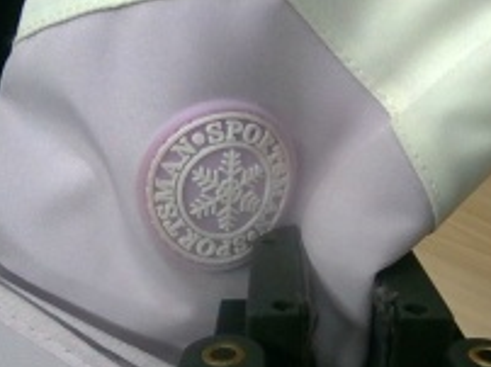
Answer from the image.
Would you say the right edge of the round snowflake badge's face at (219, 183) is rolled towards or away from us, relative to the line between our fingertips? away
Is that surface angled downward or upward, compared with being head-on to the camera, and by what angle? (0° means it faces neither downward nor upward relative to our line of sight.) 13° down
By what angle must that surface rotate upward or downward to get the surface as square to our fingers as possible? turn it 3° up
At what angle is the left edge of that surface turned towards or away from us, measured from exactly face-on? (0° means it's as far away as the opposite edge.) 7° towards
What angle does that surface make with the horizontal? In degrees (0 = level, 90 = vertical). 59°
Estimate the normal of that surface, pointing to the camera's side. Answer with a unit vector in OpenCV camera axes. (0.16, 0.23, -0.96)
